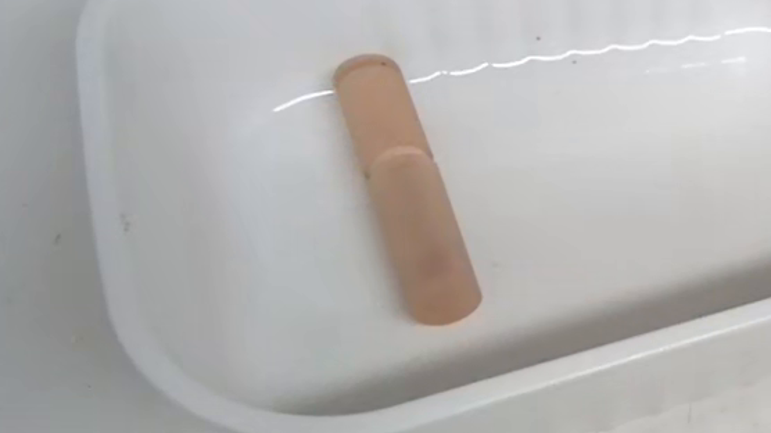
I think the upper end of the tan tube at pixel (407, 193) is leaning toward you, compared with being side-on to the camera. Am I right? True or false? False
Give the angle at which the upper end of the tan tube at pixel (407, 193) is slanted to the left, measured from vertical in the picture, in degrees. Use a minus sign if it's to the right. 19
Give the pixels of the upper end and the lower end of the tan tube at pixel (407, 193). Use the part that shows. (359, 55) and (453, 322)
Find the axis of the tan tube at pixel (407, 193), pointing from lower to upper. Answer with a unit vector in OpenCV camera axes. (-0.24, -0.80, 0.54)
